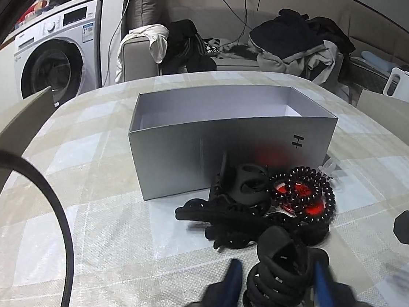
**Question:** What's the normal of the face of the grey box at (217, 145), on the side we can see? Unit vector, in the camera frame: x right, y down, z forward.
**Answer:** (0.21, 0.51, -0.84)

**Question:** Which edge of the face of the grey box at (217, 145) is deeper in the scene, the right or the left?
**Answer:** The right edge.

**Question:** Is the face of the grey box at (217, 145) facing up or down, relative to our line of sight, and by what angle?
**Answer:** Down by 30 degrees.

